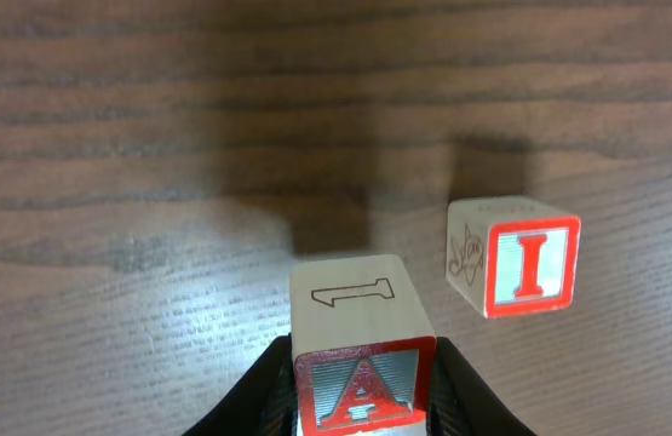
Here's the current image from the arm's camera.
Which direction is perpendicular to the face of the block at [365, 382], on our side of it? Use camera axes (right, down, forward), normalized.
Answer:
(0.08, 0.35, -0.93)
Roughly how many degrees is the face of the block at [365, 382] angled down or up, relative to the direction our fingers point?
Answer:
up by 6 deg
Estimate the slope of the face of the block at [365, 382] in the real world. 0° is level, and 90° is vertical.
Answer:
6 deg
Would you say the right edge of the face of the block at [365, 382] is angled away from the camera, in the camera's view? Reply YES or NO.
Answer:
YES
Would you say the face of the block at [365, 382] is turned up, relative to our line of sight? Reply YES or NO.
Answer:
NO
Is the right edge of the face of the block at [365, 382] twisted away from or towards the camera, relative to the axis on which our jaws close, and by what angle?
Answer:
away from the camera by 8 deg
